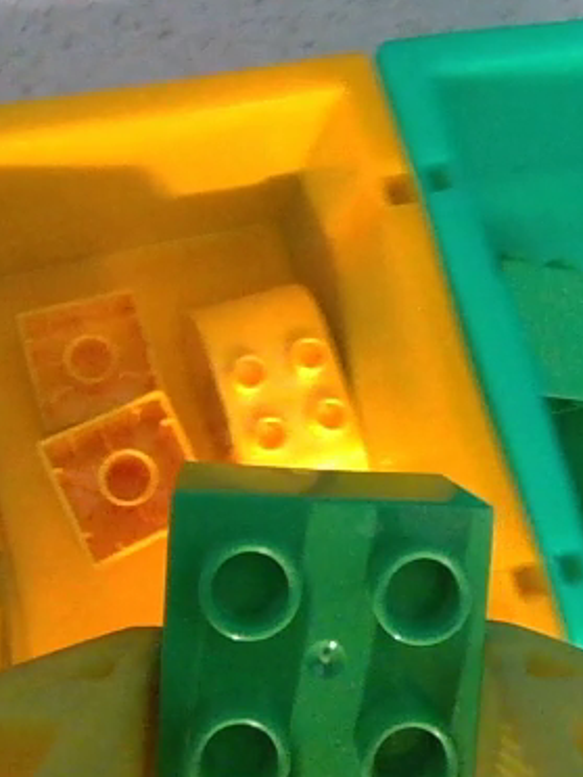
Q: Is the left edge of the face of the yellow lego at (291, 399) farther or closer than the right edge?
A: closer
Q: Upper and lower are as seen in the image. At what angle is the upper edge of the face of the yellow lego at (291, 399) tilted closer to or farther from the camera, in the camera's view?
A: farther by 11°
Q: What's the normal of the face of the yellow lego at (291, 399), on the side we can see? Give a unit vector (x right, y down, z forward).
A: (0.19, -0.20, -0.96)
